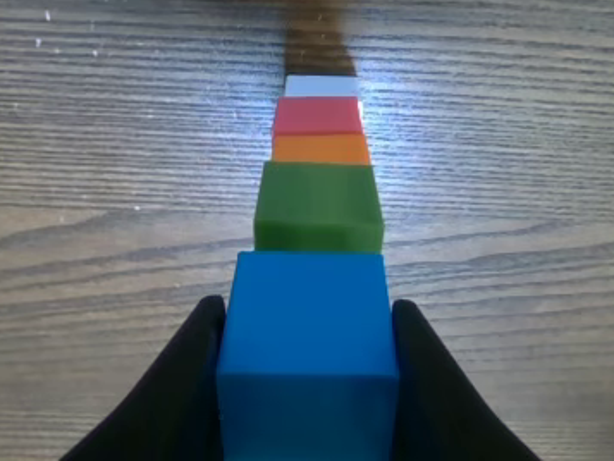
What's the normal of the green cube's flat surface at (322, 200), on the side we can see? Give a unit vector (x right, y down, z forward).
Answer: x=0.03, y=-0.76, z=-0.65
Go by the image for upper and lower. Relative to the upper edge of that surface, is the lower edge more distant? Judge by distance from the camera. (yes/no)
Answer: No
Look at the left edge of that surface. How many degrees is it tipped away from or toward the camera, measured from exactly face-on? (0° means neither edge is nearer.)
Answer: Toward by 5°
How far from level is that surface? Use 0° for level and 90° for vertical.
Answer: 82°
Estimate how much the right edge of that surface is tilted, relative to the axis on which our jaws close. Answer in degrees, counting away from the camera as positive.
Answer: 1
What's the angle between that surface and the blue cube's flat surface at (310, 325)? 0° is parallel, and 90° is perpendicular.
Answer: 2°
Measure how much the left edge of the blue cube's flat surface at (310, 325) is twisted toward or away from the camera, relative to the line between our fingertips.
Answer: Away by 1°
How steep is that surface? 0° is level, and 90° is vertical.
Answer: 82°
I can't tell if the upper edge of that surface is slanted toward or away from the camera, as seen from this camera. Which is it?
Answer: Away
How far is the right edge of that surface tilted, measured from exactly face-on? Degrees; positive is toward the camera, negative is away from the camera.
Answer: 0
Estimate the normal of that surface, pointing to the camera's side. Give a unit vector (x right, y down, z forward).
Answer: x=0.00, y=-0.75, z=-0.66
